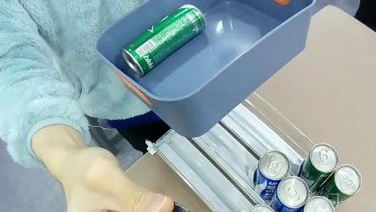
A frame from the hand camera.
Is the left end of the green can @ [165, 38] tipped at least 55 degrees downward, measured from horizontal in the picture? No
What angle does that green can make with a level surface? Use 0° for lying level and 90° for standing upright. 0 degrees
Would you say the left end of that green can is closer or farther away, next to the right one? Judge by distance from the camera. Closer
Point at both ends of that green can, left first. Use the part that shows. [130, 66] and [201, 12]
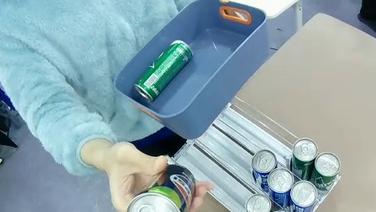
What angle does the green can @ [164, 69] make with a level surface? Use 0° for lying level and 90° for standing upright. 1 degree
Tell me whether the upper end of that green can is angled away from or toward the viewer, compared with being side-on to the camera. Away
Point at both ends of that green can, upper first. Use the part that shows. [188, 45] and [140, 95]
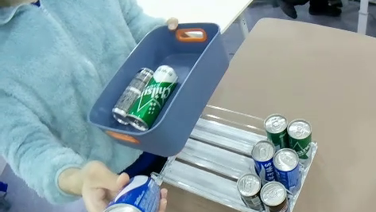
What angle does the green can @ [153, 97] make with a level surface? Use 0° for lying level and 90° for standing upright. 1 degree
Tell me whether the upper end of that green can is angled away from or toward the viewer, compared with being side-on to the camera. Away
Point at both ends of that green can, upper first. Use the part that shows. [172, 68] and [135, 128]
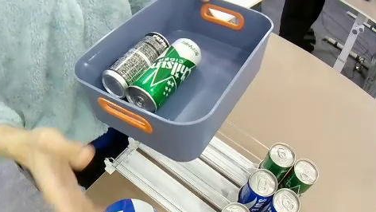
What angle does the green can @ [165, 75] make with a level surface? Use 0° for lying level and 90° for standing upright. 3 degrees
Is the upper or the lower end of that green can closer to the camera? Lower
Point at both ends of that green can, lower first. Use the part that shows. [135, 107] and [195, 43]
